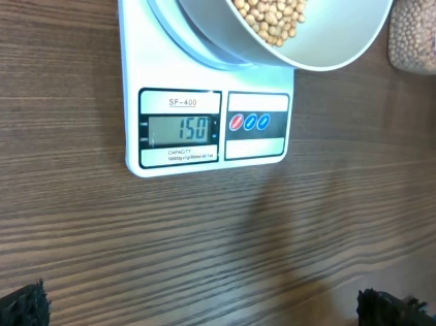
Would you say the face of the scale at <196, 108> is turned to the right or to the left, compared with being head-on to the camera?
Right.

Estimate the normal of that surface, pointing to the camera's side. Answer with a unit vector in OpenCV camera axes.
(0.56, 0.19, -0.81)

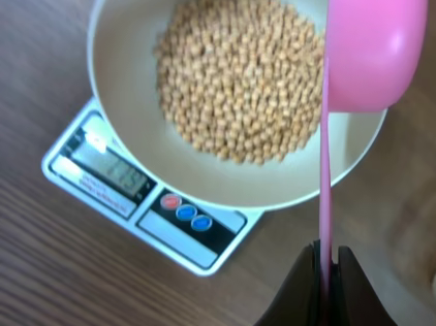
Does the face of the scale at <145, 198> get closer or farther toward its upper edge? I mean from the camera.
Closer.

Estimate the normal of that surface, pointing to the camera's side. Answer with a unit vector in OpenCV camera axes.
(-0.13, 0.19, -0.97)

